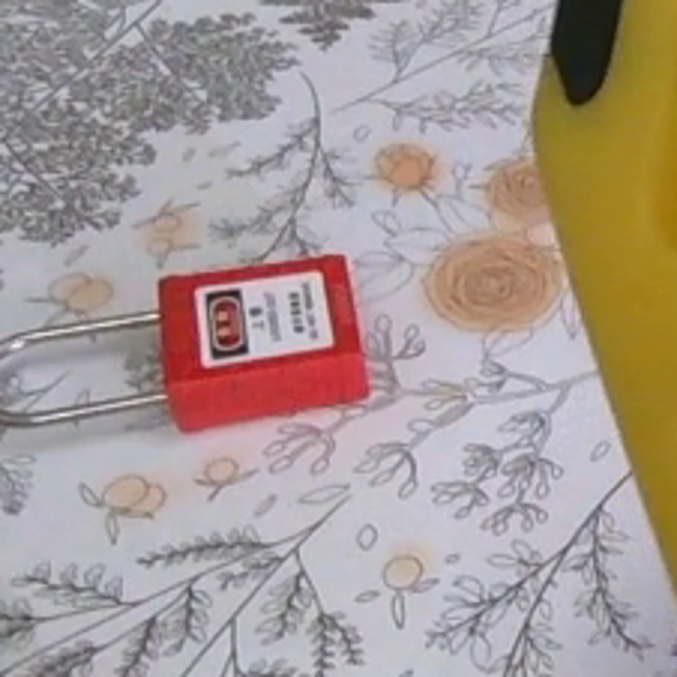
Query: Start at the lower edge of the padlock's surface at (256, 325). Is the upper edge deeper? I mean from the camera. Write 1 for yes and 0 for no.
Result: 1
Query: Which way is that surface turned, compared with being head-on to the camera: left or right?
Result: left
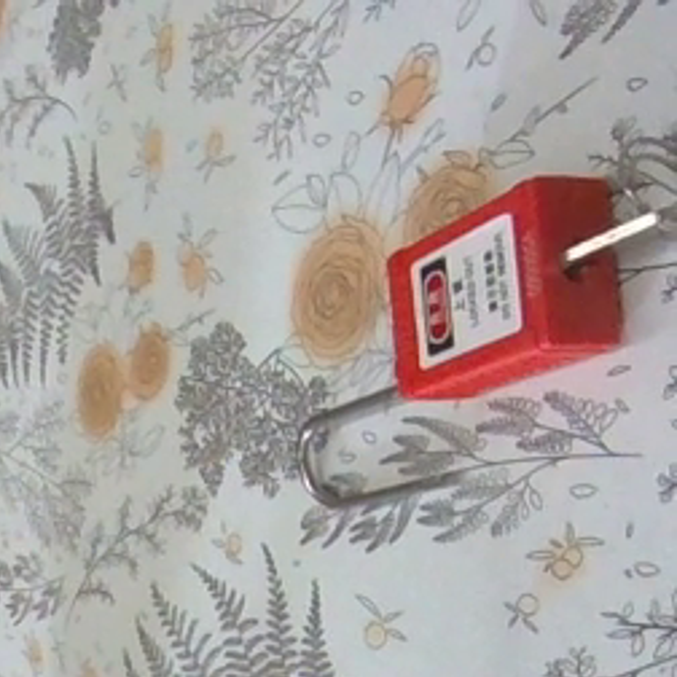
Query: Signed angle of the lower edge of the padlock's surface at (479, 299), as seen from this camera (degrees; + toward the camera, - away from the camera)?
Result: 6
